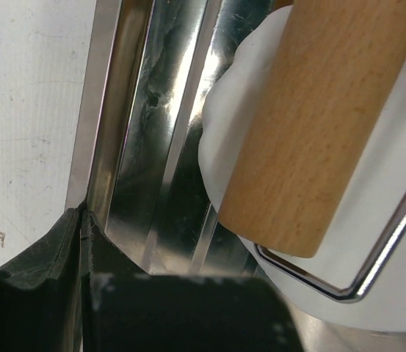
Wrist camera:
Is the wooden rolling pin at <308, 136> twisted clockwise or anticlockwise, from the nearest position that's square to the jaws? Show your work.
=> Ends: upper <364, 0>; lower <264, 246>
Axis, lower to upper (right, down, forward): [0.28, -0.94, -0.22]
Fingers: [-0.20, -0.77, 0.61]
Result: clockwise
